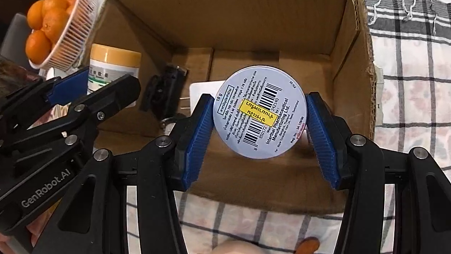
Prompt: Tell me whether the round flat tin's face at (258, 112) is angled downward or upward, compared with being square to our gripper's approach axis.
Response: up

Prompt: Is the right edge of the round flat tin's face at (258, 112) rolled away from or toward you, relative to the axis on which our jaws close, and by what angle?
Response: 7 degrees toward

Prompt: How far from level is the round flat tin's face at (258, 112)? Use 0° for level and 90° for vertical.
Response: 16 degrees

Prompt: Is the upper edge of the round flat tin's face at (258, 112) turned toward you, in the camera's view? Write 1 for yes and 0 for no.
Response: 1

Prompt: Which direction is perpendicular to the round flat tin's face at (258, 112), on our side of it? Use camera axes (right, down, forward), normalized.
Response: x=-0.26, y=0.20, z=-0.94

